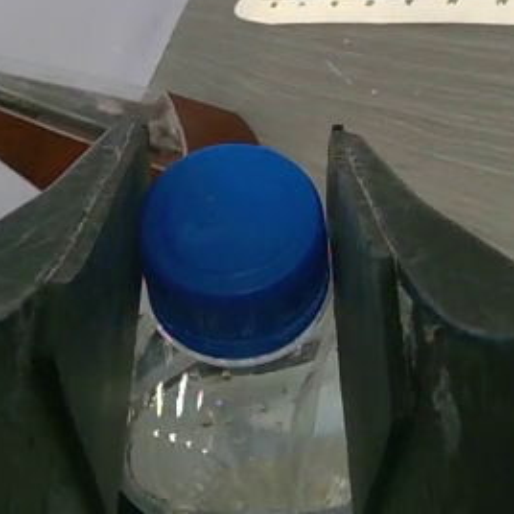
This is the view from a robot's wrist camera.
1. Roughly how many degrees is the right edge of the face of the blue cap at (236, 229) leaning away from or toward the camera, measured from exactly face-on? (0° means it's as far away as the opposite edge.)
Toward by 2 degrees.
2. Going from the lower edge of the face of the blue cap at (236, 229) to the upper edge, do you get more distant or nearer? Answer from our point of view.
More distant.
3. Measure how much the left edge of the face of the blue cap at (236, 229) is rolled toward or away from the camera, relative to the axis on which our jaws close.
Away by 1 degree.
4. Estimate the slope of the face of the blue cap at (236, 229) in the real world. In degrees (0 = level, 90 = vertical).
46 degrees.
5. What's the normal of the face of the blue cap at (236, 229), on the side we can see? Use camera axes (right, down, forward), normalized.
x=-0.02, y=-0.41, z=-0.91
